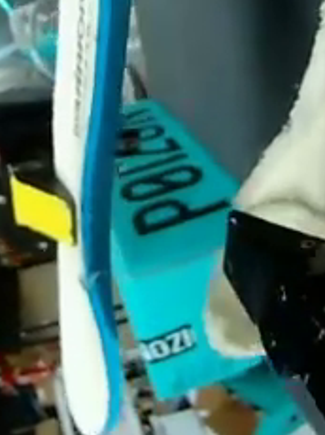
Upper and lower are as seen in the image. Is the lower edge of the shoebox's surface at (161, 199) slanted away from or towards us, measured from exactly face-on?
Towards.
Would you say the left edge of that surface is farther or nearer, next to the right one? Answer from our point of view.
Farther.
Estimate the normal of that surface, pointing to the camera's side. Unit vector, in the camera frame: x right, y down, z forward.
(-0.14, -0.75, -0.64)
